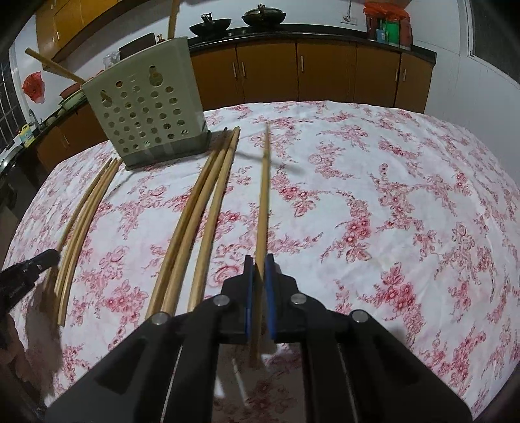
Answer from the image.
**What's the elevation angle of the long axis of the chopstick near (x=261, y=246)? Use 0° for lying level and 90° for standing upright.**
2°.

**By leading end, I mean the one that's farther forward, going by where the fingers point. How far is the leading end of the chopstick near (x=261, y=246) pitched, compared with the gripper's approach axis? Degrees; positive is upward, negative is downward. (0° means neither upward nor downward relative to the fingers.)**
35

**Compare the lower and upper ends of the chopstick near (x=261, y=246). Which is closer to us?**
Lower.

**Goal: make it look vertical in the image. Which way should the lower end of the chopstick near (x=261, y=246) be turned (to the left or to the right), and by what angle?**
Turn it 3° right.

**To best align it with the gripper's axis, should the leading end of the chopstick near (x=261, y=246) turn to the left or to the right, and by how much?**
Turn it 4° left.

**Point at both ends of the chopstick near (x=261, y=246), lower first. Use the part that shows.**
(x=254, y=367) and (x=268, y=123)

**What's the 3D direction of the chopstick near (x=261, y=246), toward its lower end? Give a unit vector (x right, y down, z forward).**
(-0.05, 0.75, -0.65)

